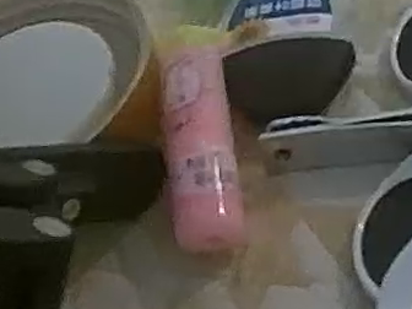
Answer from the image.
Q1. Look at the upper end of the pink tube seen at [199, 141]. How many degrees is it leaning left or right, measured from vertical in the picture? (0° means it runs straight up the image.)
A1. left by 6 deg

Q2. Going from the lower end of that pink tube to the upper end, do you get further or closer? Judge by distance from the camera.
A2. further

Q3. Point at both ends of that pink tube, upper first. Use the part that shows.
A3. [188, 26] and [213, 255]

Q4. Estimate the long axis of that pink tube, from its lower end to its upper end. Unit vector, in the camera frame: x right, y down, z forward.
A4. x=-0.11, y=-0.87, z=0.48

